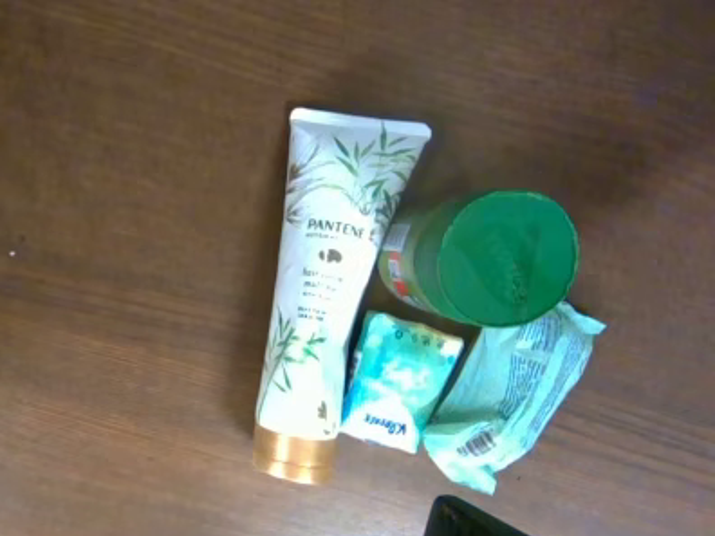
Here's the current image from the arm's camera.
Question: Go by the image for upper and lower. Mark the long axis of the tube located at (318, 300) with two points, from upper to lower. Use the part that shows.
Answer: (352, 112) and (285, 478)

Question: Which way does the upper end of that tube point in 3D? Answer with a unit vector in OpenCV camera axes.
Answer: [0.16, -0.98, 0.10]

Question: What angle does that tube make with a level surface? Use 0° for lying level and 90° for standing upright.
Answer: 6°

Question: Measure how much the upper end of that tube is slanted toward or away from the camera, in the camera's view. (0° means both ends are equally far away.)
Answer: 3° away from the camera

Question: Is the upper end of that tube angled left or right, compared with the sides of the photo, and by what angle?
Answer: 10° right

